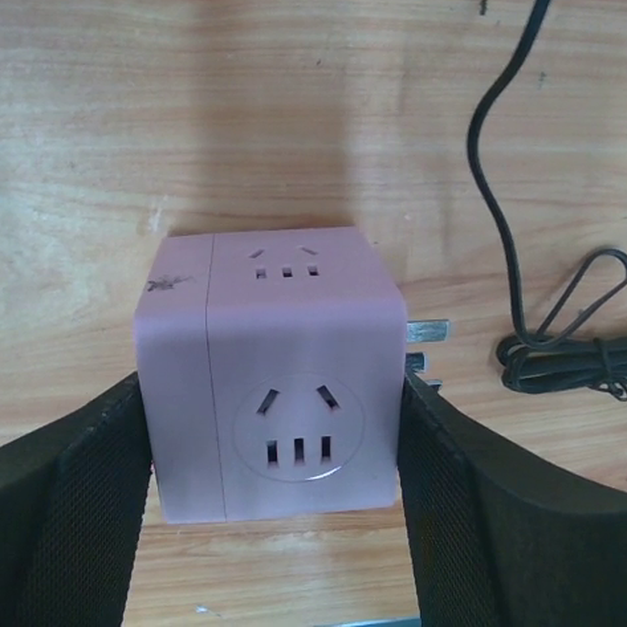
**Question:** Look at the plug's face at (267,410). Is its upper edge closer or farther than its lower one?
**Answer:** Closer

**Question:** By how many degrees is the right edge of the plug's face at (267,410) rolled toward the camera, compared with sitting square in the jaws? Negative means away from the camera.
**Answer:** -4

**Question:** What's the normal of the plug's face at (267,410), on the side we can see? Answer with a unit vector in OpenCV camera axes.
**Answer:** (0.09, 0.40, -0.91)

